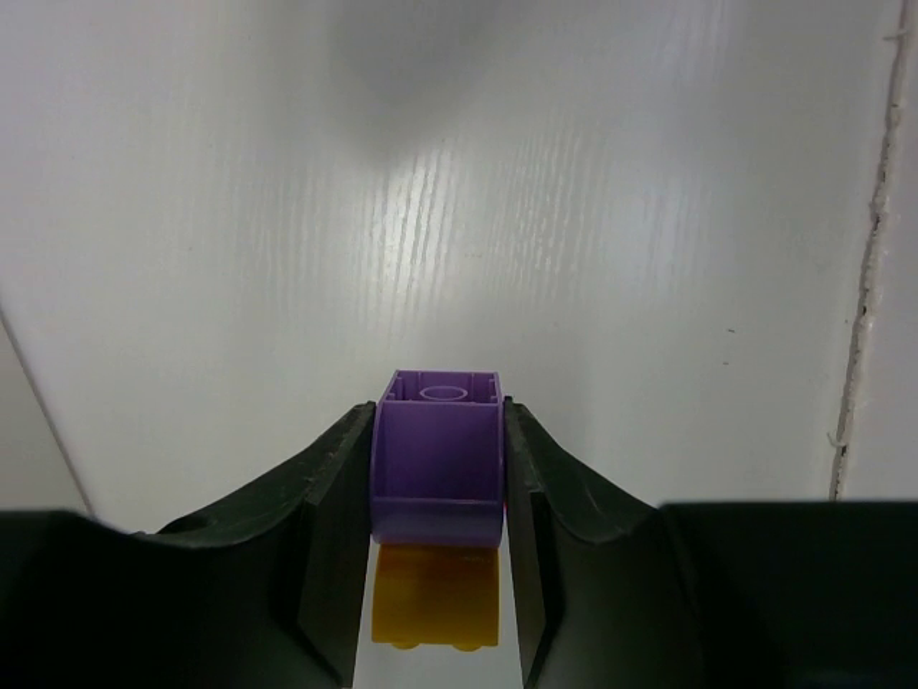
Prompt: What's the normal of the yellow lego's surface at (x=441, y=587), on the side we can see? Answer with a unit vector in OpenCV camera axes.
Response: (0.03, -0.17, -0.98)

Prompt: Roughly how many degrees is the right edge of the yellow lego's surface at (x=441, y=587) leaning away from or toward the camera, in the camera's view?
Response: 0°

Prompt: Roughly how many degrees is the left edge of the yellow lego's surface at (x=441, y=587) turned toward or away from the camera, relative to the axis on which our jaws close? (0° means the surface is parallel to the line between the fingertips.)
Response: 2° toward

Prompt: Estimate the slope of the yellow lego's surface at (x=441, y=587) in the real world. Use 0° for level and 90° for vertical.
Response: 13°

